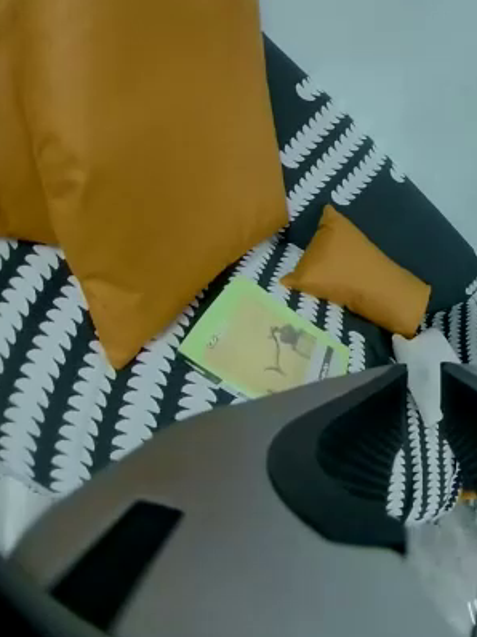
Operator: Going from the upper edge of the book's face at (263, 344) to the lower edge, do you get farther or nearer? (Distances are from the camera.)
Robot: Nearer
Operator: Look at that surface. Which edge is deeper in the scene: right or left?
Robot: Right
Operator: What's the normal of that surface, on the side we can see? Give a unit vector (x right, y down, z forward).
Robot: [0.32, -0.36, -0.88]
